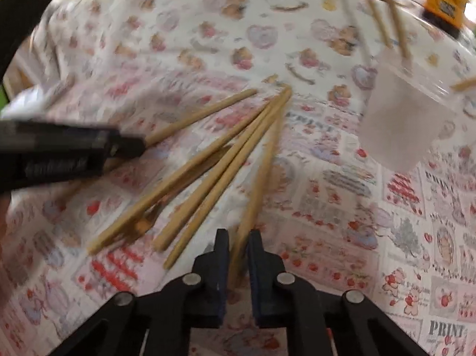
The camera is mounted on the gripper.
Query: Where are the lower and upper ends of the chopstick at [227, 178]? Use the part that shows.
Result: [164, 267] and [290, 89]
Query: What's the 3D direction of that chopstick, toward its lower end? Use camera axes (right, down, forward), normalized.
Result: (-0.45, 0.68, -0.58)
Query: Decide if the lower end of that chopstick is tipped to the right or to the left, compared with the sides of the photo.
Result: to the left
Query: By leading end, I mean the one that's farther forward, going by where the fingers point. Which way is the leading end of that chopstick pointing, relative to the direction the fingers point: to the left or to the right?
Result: to the right
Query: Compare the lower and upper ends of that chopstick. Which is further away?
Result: the upper end
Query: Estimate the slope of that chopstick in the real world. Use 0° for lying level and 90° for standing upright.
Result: 1°
